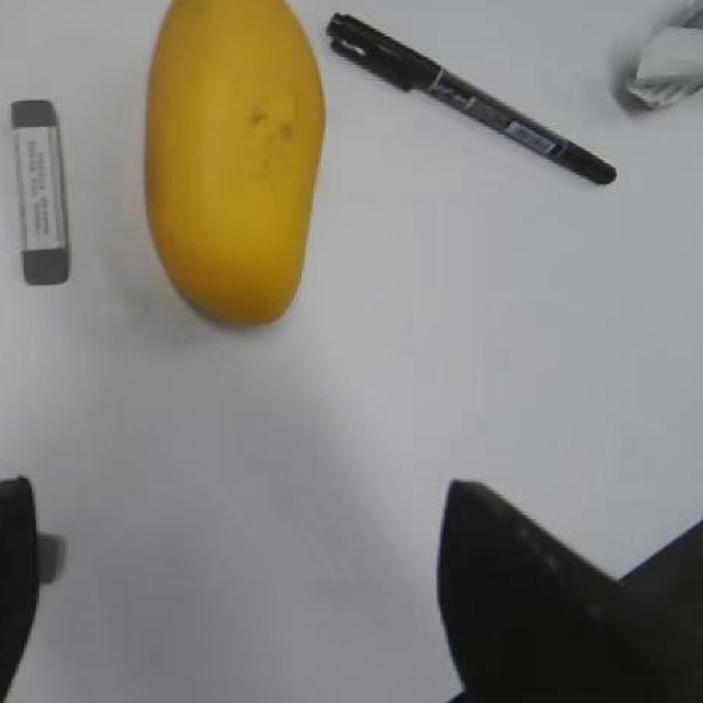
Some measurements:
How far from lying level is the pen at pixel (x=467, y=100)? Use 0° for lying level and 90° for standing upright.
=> 1°.
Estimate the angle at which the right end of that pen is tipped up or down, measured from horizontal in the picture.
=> Down by 28°.
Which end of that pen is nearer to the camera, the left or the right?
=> The left end.
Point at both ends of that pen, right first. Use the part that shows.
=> (x=614, y=179) and (x=328, y=25)
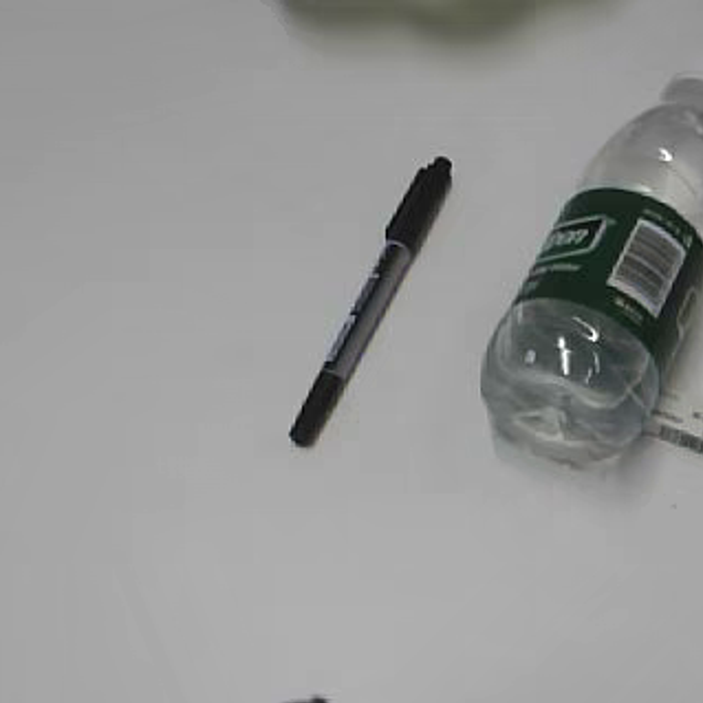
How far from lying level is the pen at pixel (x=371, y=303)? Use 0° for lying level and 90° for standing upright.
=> 2°.
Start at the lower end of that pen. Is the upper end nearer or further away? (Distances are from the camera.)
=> Further away.
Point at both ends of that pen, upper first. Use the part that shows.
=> (x=445, y=157) and (x=299, y=445)
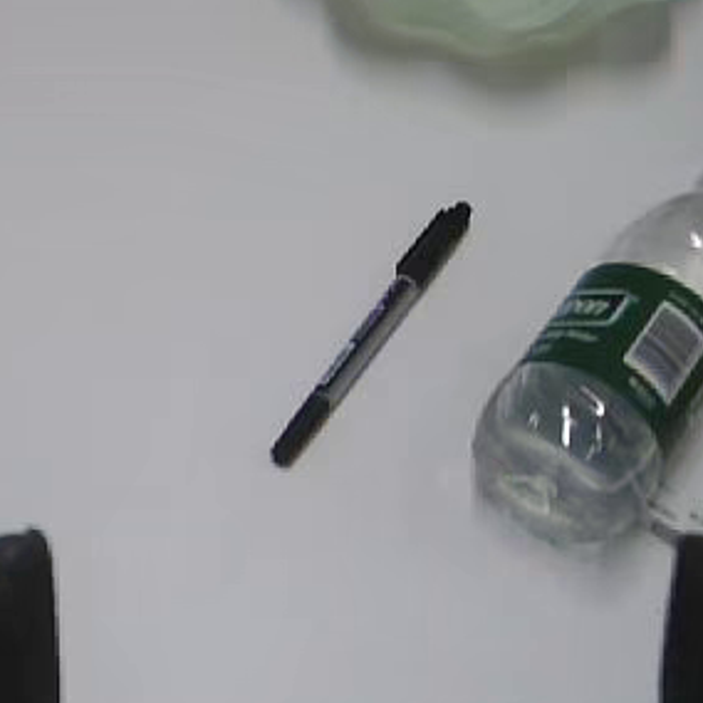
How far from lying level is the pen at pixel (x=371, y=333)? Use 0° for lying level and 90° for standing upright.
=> 1°.
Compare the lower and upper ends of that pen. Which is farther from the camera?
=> The upper end.
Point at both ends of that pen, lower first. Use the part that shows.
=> (x=276, y=464) and (x=466, y=203)
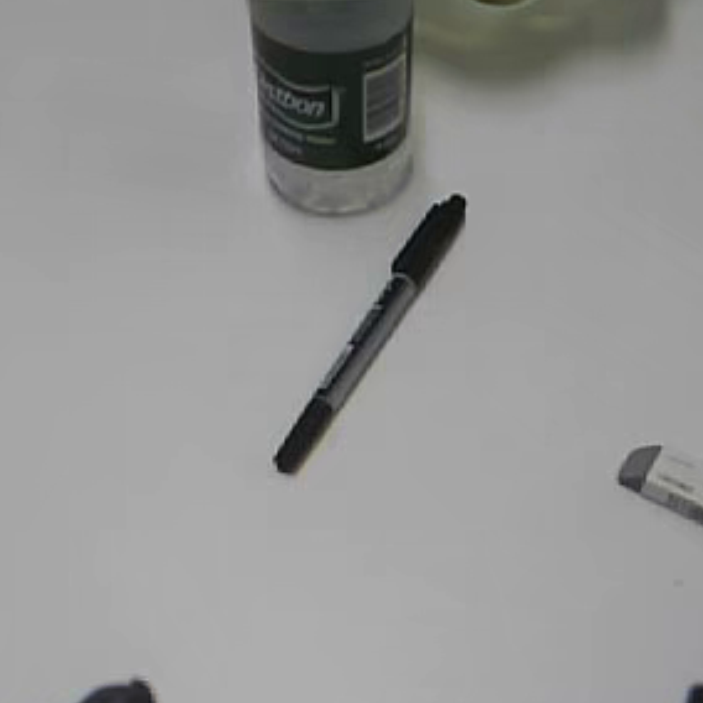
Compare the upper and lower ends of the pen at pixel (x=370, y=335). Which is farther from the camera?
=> The upper end.
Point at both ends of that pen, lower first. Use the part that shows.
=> (x=281, y=472) and (x=460, y=196)
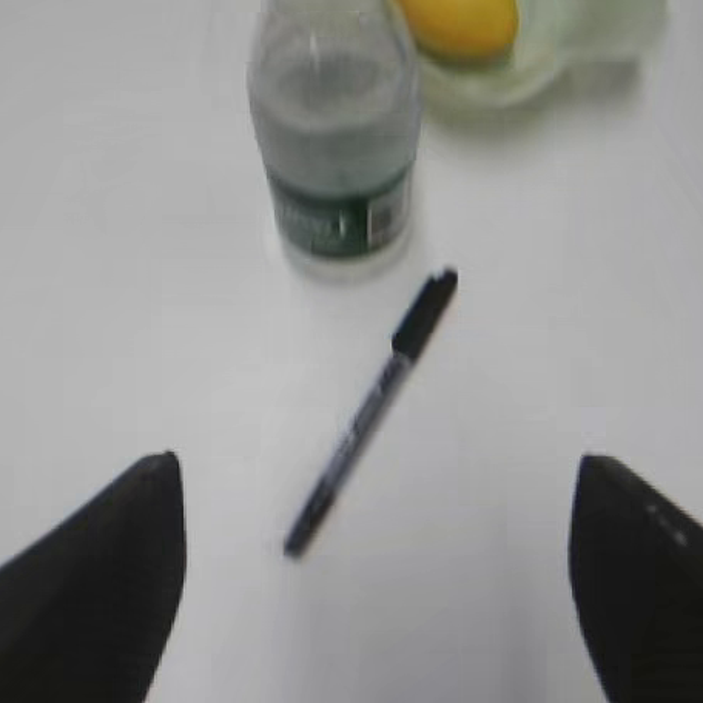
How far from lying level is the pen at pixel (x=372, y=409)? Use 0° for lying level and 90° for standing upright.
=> 2°.
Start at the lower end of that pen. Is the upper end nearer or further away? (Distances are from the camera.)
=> Further away.
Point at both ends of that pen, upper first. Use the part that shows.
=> (x=450, y=268) and (x=290, y=557)
